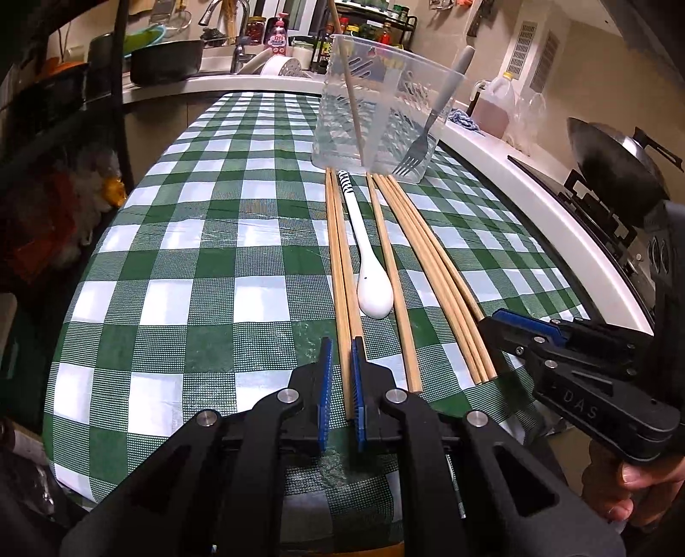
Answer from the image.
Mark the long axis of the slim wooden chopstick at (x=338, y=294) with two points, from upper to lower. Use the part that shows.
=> (x=327, y=168) and (x=351, y=419)
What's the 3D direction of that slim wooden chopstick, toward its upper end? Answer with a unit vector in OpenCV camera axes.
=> [-0.08, -0.75, 0.66]
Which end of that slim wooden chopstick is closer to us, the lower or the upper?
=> lower
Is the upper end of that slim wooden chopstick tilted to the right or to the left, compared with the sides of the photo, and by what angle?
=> 6 degrees left
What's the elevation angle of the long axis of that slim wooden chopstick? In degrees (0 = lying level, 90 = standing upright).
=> 0 degrees
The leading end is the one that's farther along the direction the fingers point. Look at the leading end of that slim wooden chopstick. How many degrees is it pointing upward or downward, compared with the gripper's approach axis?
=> 33 degrees up
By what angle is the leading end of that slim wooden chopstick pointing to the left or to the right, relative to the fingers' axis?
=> 6 degrees left
